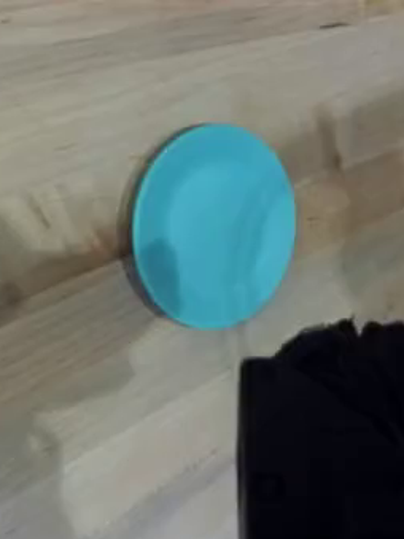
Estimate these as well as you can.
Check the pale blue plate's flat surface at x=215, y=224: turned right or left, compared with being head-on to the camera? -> right
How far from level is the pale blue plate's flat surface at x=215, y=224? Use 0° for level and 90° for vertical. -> 1°
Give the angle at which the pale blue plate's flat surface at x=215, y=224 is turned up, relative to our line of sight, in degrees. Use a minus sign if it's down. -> -5
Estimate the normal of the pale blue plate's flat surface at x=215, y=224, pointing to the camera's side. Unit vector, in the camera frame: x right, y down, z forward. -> (0.58, 0.13, -0.81)
